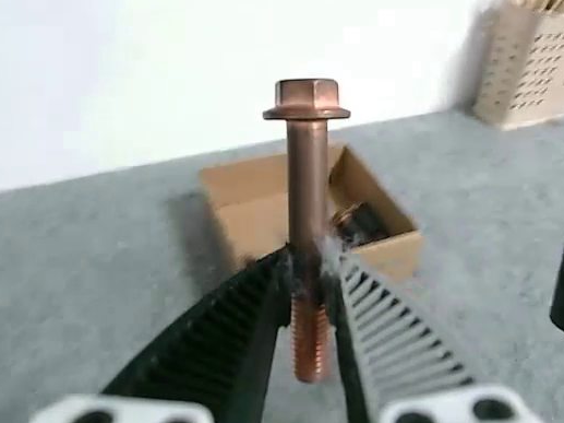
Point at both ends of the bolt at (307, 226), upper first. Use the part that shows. (306, 79) and (309, 382)
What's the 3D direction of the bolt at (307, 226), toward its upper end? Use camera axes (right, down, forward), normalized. x=-0.02, y=-0.99, z=-0.17
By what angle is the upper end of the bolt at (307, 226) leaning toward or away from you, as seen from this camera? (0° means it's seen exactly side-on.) toward by 12°
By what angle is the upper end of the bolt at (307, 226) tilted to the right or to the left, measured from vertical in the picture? left by 1°
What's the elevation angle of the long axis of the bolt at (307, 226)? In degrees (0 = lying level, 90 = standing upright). 59°
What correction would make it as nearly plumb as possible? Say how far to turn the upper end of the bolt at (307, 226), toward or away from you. turn it toward me by 30°
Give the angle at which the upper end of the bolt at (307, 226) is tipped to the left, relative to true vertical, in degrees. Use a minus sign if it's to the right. 6
